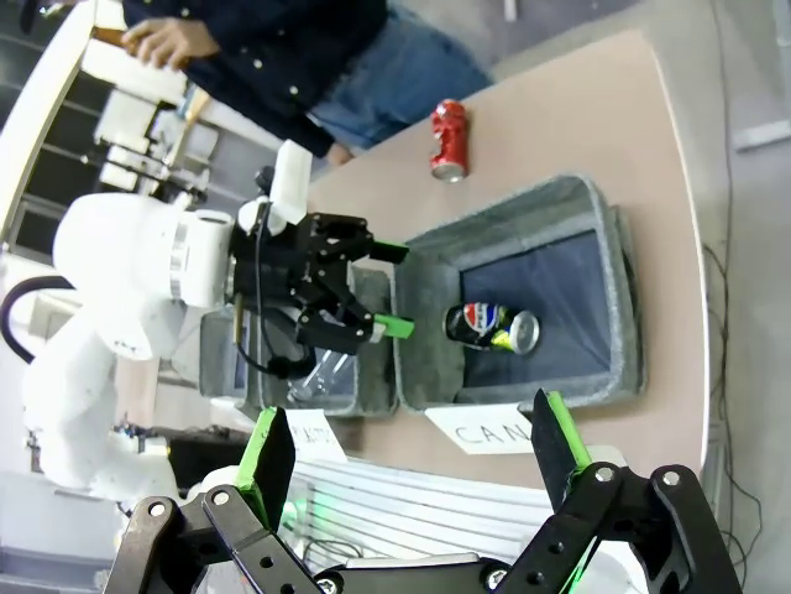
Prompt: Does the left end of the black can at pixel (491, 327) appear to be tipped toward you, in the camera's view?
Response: No.

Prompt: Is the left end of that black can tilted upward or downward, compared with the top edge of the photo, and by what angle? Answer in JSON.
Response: {"direction": "up", "degrees": 10}

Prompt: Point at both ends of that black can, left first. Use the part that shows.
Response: (444, 319) and (539, 336)

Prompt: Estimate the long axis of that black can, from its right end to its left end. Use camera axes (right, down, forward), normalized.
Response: (-0.76, -0.11, 0.64)

